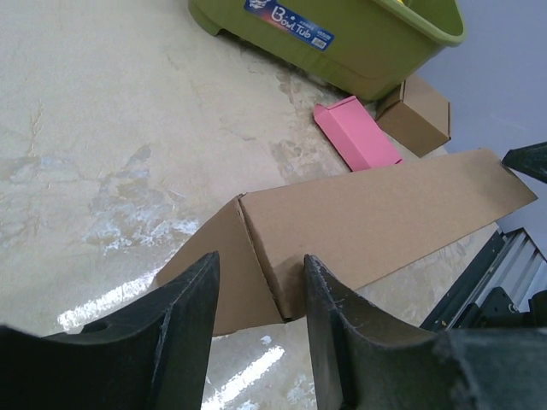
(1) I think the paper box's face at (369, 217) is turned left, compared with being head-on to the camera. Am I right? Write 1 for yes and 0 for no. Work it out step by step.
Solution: Normal (right, down, forward): [0.39, -0.51, -0.76]
Result: 0
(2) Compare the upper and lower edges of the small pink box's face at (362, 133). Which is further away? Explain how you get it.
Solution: Normal (right, down, forward): [0.47, -0.40, -0.78]
Result: upper
